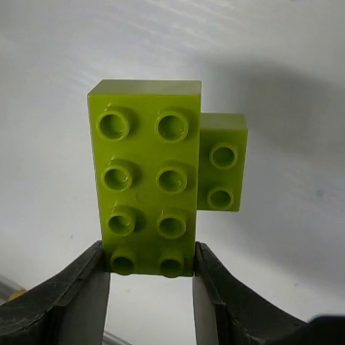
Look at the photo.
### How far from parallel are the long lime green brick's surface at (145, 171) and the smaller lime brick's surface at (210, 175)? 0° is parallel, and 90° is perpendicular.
2 degrees.

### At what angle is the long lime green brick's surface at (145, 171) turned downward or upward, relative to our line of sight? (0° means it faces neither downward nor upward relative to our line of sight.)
24 degrees down.

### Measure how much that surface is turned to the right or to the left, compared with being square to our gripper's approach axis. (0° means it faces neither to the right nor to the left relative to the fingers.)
5 degrees left.

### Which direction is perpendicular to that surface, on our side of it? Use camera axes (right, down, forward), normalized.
(-0.07, 0.41, -0.91)

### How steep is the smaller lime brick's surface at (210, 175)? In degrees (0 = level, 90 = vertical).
17 degrees.

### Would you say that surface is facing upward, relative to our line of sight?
No.

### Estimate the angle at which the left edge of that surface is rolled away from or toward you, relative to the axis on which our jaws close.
3 degrees away.

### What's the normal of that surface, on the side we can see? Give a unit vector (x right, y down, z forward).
(-0.04, 0.41, -0.91)

